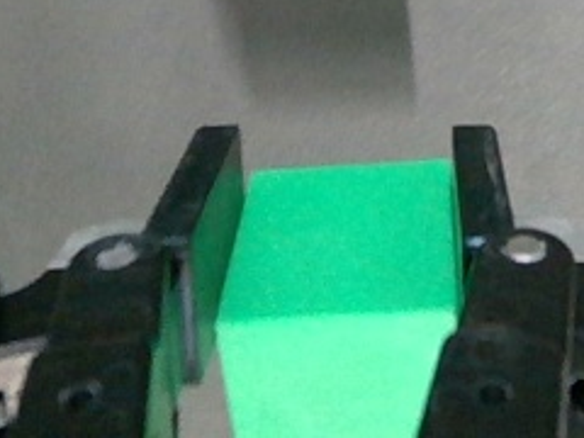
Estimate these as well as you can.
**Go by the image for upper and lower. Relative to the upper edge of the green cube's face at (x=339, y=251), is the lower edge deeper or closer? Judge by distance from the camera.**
closer

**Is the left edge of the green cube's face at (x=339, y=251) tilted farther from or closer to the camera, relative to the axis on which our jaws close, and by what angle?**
farther from the camera by 3°

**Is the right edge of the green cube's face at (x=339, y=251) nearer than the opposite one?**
yes

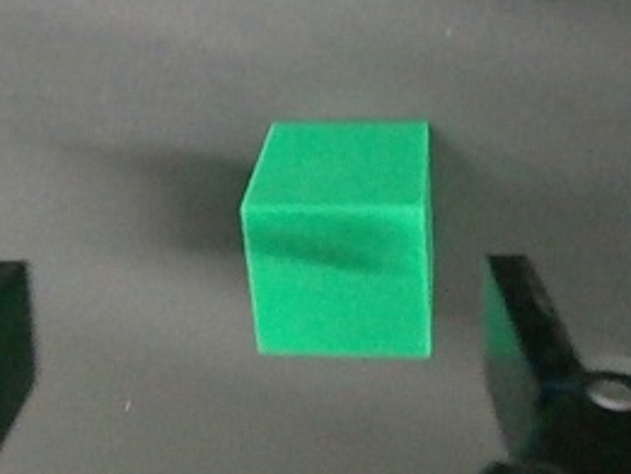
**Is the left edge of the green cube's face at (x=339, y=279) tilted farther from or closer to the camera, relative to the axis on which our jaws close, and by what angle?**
farther from the camera by 7°

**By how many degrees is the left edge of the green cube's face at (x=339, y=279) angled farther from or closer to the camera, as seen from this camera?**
farther from the camera by 7°

